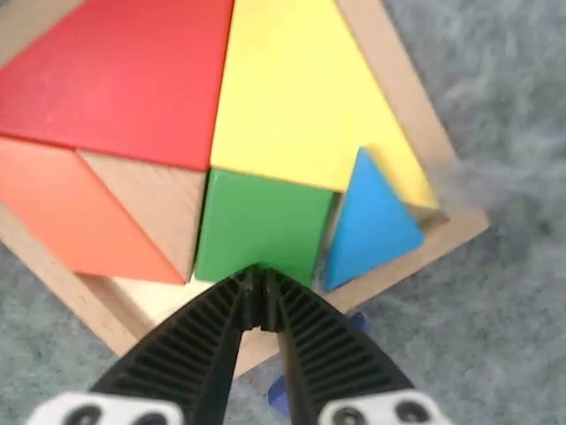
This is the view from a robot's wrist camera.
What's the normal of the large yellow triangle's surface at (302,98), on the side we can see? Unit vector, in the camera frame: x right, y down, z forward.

(0.08, 0.30, -0.95)

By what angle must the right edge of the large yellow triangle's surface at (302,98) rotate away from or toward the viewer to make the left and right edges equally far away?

turn it 7° toward the viewer

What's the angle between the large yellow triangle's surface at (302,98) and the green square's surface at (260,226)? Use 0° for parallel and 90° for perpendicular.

1°

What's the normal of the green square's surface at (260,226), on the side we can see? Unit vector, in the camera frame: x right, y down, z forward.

(0.07, 0.32, -0.94)

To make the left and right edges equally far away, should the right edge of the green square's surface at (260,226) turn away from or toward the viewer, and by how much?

turn it 1° toward the viewer

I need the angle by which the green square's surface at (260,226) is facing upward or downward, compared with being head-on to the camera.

21° down

